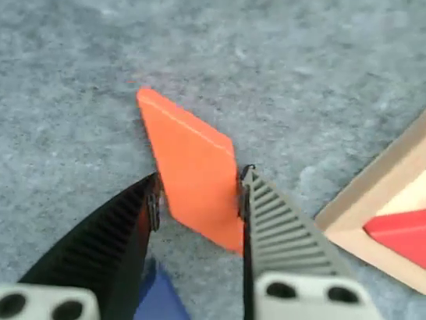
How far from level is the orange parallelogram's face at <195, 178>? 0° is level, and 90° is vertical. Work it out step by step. Normal (right, down, forward): x=-0.01, y=0.57, z=-0.82
Up: x=0.07, y=0.51, z=-0.86
Result: 6°
